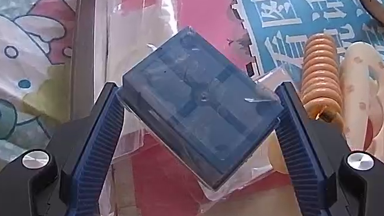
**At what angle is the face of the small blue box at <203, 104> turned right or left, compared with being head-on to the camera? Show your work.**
Normal (right, down, forward): [0.07, -0.34, -0.94]
Result: Right by 6°.

